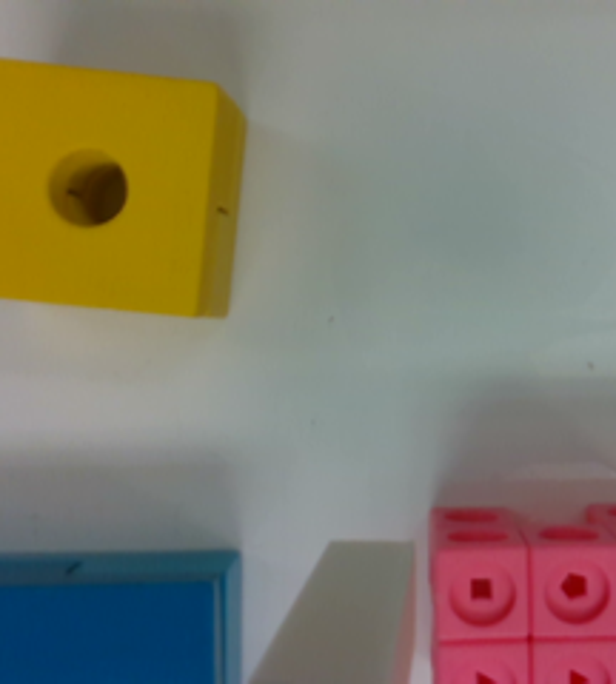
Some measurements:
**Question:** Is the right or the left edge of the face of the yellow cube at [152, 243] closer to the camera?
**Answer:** The right edge

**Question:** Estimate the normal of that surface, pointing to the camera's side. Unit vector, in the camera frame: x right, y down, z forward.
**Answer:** x=-0.12, y=0.01, z=-0.99

